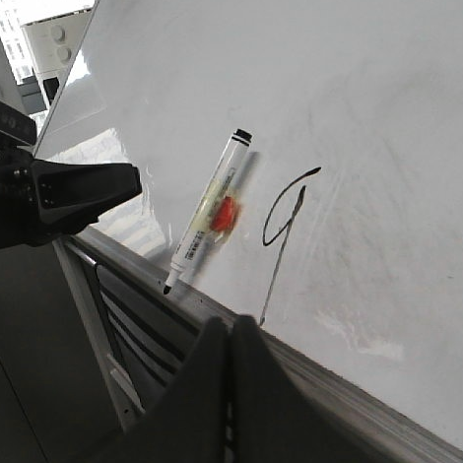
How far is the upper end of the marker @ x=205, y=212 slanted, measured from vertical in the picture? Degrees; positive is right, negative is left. 26
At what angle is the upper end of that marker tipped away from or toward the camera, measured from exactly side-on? 6 degrees toward the camera
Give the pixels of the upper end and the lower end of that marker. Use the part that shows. x=245, y=131 and x=165, y=294
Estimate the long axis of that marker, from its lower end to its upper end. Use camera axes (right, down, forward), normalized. [0.44, -0.89, -0.11]
